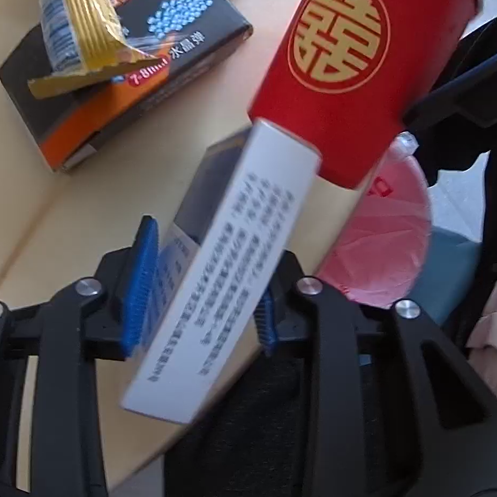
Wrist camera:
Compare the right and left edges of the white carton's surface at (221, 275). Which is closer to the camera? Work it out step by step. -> Normal (right, down, forward): [0.31, 0.17, -0.94]
Result: the left edge
